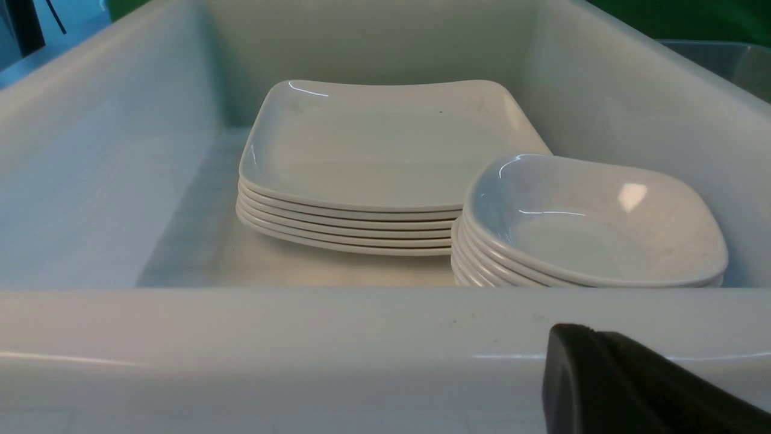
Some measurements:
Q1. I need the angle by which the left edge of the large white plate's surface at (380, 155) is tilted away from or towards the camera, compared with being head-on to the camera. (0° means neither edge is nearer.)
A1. 2° towards the camera

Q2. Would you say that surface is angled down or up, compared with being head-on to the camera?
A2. up

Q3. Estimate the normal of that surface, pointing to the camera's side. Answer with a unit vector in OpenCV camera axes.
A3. [0.02, -0.83, -0.56]

